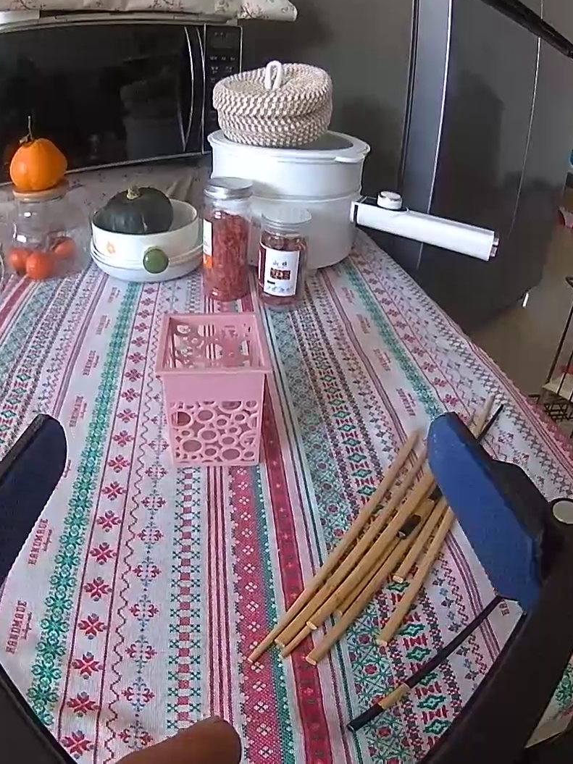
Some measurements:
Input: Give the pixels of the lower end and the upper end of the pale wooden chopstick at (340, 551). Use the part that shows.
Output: (249, 661) and (418, 430)
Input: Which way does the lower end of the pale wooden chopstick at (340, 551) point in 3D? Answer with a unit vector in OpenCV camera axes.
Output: (-0.55, 0.50, -0.67)
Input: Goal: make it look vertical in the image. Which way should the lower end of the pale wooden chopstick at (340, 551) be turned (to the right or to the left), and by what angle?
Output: turn it right by 36°
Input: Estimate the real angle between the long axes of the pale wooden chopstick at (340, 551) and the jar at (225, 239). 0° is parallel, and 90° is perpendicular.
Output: 88°
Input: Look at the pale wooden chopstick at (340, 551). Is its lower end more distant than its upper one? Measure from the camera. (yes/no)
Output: no
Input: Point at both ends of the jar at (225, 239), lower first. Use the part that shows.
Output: (225, 301) and (226, 177)
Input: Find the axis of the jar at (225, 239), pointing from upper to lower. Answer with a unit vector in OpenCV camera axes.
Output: (-0.07, 0.80, 0.60)
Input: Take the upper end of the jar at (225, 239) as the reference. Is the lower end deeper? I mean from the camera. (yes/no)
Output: yes
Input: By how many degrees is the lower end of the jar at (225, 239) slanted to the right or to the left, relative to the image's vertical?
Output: left by 1°
